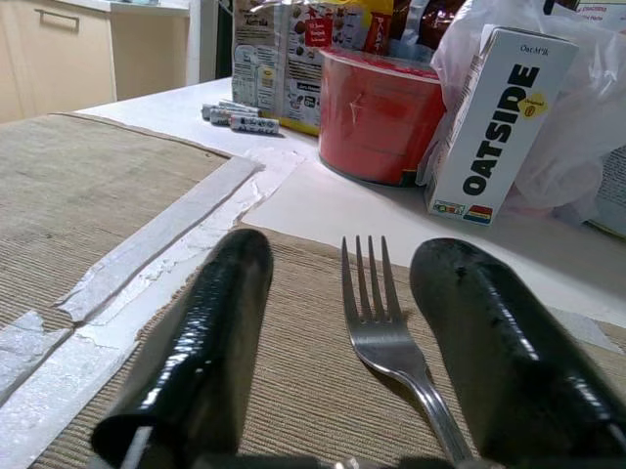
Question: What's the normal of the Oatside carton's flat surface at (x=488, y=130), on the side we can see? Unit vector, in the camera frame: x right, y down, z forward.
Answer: [-0.20, 0.52, -0.83]

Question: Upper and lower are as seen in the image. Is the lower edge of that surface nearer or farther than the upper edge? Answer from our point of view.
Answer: farther

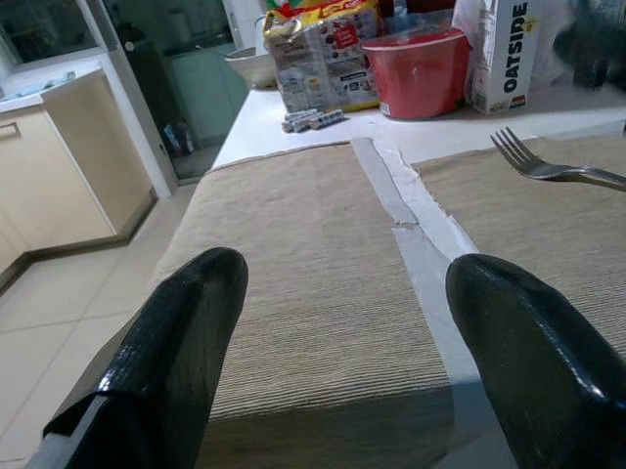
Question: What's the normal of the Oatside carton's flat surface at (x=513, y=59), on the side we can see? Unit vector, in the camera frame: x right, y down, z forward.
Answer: [0.15, 0.58, -0.80]

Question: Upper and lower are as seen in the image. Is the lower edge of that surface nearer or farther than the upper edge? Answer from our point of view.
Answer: farther

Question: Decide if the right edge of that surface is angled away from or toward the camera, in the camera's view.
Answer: away

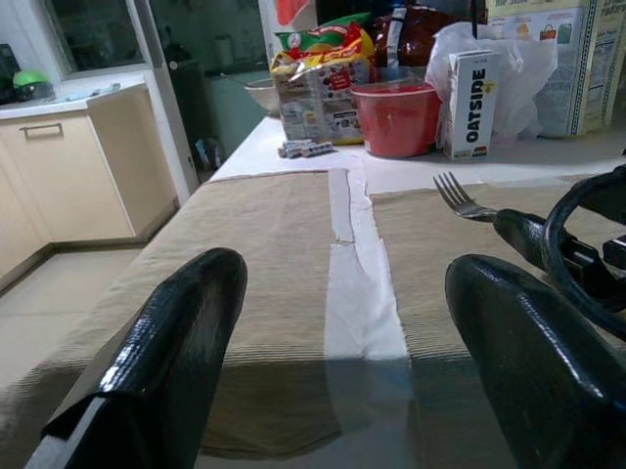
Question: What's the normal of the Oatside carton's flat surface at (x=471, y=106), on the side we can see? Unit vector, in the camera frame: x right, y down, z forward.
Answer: [0.03, 0.52, -0.85]

